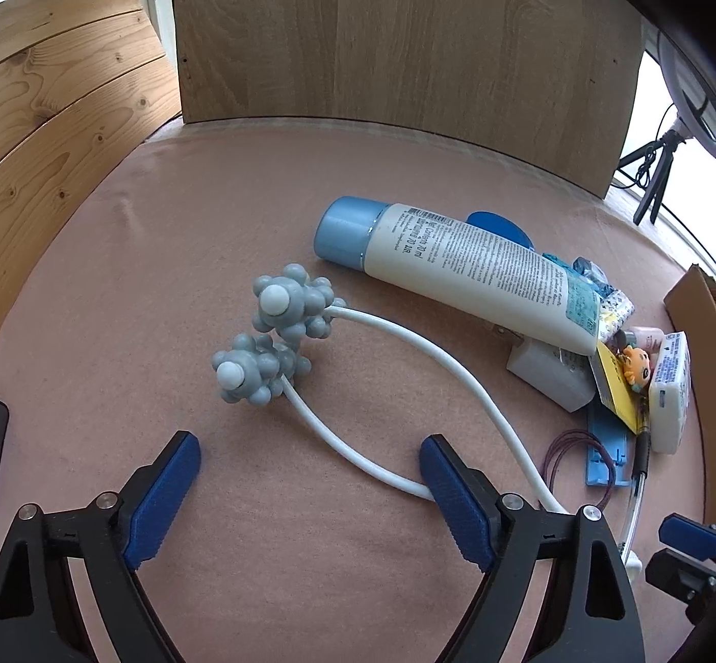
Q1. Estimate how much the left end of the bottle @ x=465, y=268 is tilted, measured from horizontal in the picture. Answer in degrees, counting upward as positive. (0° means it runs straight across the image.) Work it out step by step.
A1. Ends: left x=320, y=217; right x=600, y=338
Result: 23

